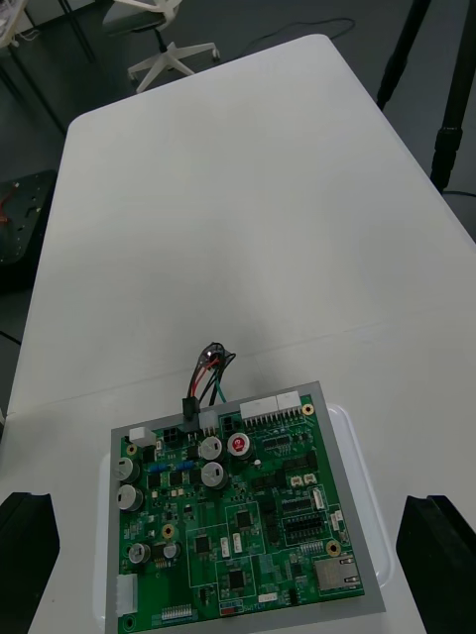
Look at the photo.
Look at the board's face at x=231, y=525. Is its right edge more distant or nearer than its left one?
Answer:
Nearer.
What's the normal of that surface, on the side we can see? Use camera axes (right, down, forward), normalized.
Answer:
x=-0.24, y=-0.51, z=-0.83
